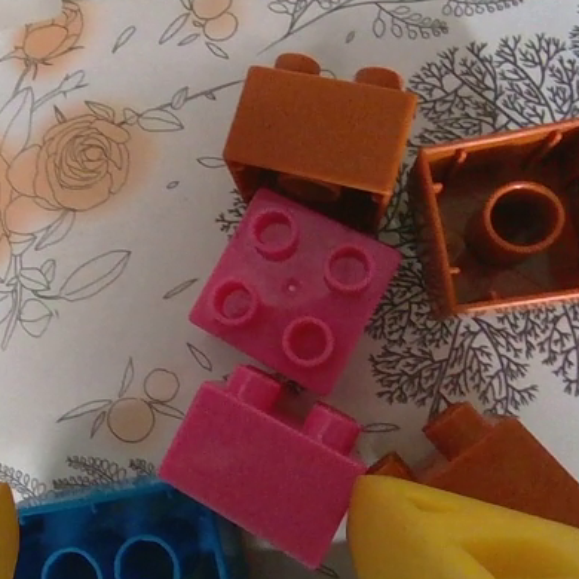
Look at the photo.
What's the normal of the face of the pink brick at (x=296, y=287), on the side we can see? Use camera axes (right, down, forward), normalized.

(-0.03, -0.19, -0.98)

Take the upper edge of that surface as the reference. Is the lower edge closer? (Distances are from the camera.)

Yes

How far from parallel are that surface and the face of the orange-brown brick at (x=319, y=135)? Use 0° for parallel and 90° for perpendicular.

5 deg

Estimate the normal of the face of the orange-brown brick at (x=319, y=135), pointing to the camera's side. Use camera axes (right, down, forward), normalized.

(-0.07, -0.12, -0.99)

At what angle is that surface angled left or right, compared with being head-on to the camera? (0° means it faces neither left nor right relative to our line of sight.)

Left by 2 deg

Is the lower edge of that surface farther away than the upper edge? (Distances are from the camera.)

No

